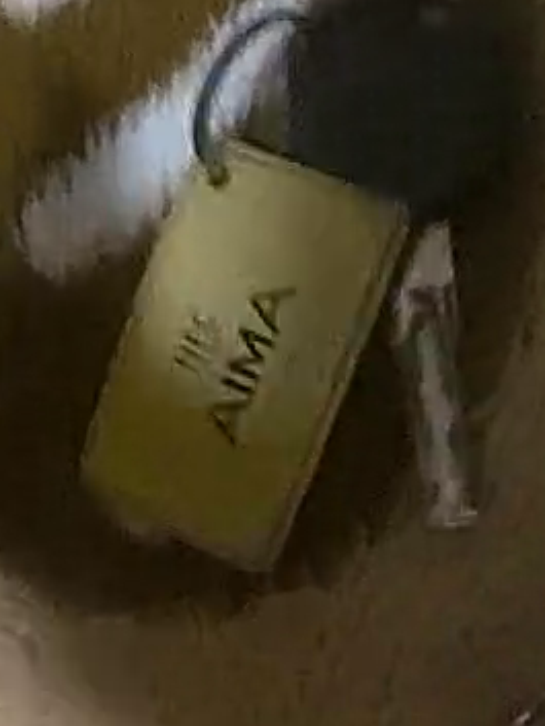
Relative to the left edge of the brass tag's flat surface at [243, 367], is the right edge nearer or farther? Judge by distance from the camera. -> nearer
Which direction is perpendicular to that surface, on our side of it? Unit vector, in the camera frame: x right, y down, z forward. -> (-0.35, -0.01, -0.94)
